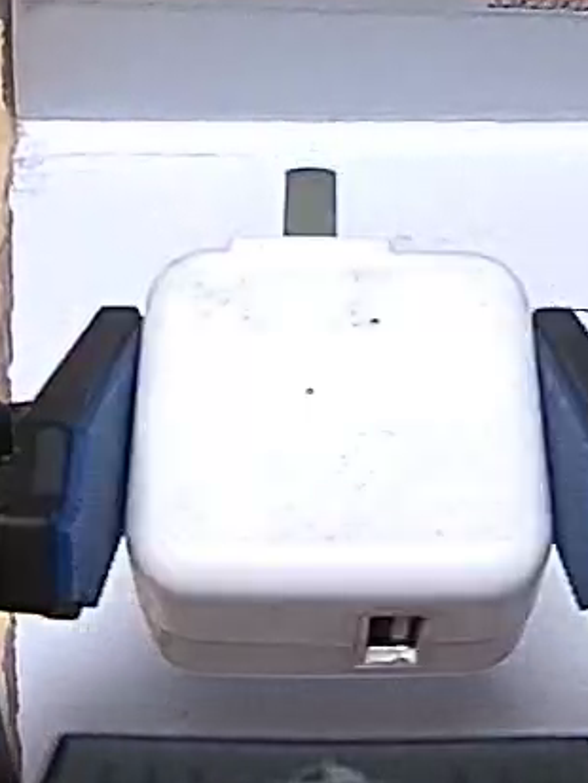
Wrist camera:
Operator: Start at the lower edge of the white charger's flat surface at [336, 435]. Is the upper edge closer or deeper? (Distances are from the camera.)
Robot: Deeper.
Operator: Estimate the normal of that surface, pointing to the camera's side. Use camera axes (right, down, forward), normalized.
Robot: (-0.02, -0.44, -0.90)
